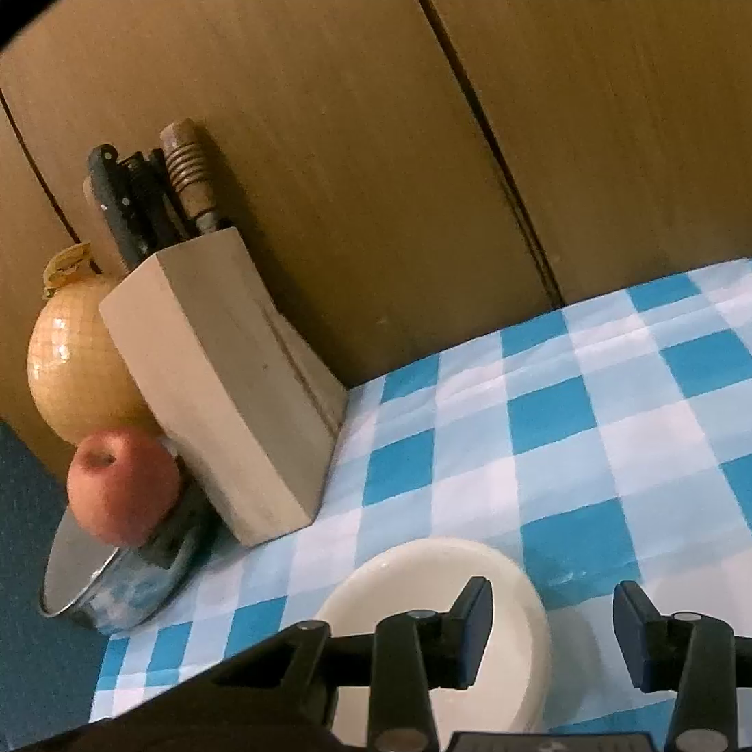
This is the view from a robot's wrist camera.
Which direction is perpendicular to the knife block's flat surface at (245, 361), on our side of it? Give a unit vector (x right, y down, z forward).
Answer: (0.85, -0.36, -0.39)
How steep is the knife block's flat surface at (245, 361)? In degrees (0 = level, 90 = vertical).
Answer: 90 degrees
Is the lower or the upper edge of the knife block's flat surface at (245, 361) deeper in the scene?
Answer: the upper edge
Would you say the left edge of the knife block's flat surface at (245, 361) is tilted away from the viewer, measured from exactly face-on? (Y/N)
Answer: N
